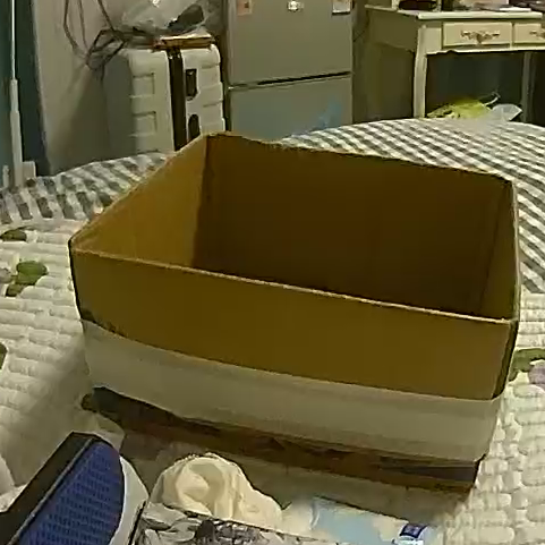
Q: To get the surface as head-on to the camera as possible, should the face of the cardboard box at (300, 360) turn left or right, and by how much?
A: Turn it 15° right.
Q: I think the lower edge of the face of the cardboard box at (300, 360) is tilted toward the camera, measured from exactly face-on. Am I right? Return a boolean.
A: False
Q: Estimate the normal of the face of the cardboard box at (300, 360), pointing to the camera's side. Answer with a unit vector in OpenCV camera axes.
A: (-0.25, 0.46, -0.85)
